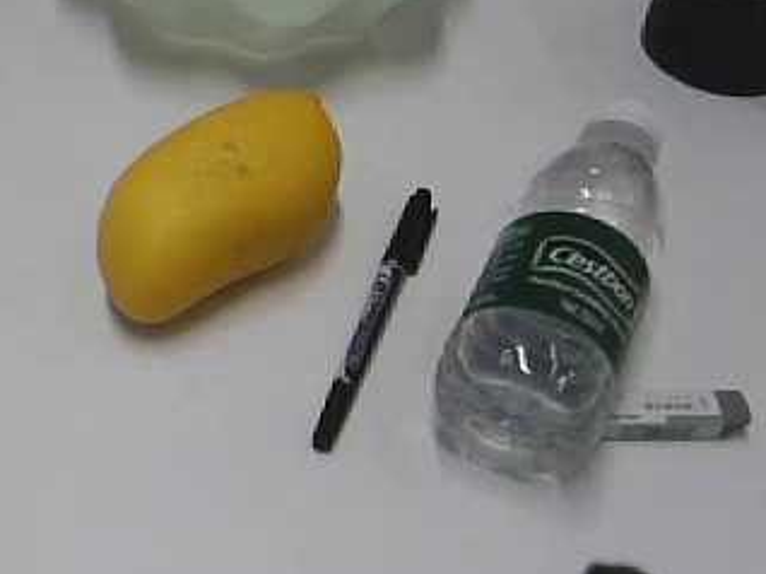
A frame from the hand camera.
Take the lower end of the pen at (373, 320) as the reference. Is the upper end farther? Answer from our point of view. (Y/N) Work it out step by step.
Ends: upper (429, 190); lower (317, 449)
Axis, lower to upper (right, down, forward): [0.29, -0.68, 0.68]
Result: Y

